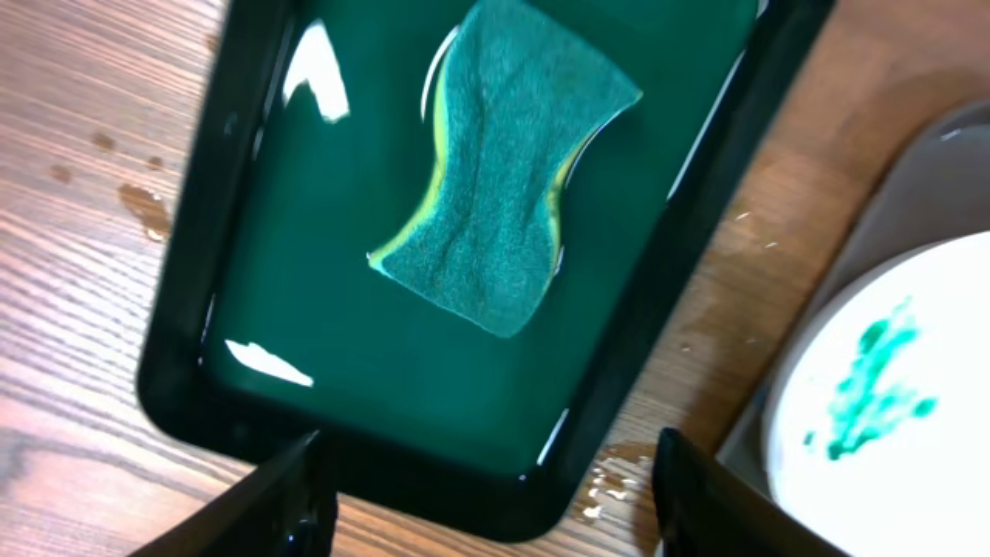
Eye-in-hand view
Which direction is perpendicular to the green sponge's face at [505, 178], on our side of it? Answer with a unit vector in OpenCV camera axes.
(0.04, 0.31, -0.95)
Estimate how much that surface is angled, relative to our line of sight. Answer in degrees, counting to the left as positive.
-3
